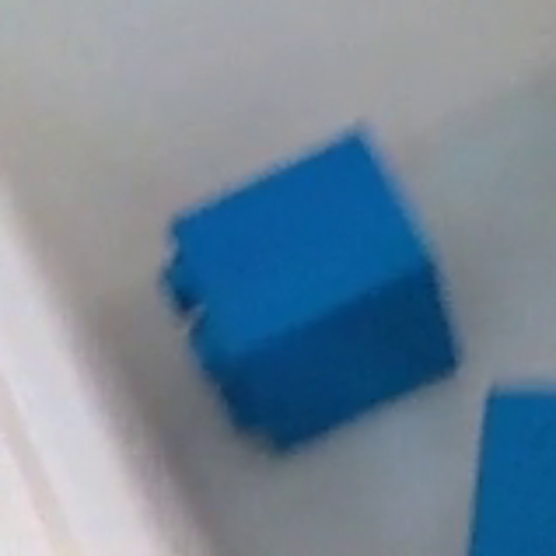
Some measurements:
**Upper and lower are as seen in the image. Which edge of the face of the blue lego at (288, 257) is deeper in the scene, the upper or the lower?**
upper

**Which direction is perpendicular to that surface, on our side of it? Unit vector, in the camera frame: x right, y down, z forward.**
[-0.25, -0.54, -0.80]

